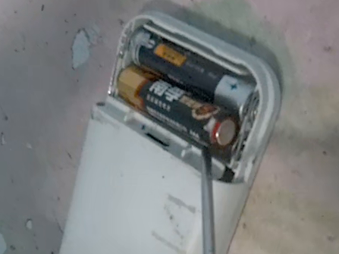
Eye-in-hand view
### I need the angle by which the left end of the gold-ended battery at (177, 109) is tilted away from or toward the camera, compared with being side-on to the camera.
35 degrees away

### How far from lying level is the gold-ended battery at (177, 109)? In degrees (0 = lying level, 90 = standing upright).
2 degrees

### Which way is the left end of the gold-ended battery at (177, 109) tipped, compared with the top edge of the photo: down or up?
up

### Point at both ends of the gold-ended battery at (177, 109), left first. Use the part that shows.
(117, 76) and (234, 141)

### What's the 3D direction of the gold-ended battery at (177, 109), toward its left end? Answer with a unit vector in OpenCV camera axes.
[-0.73, -0.39, 0.56]

